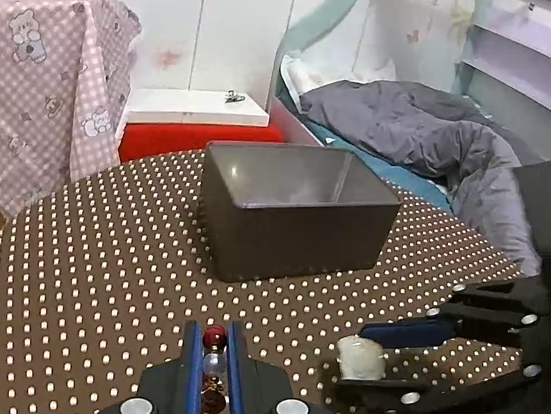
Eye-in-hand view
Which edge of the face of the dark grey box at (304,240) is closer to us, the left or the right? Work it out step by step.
Normal (right, down, forward): (0.35, 0.56, -0.75)
Result: left
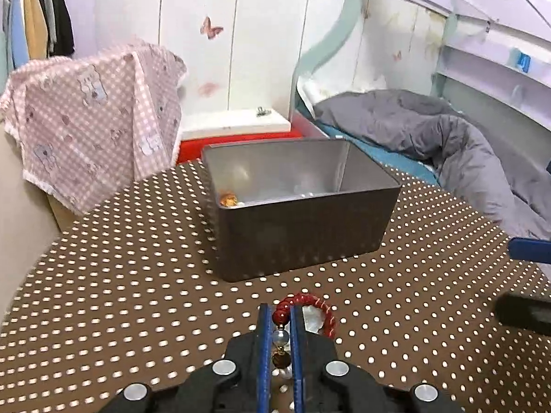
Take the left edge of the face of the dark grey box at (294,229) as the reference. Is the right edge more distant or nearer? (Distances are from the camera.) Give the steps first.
Normal (right, down, forward): (0.32, 0.57, -0.76)
Result: more distant
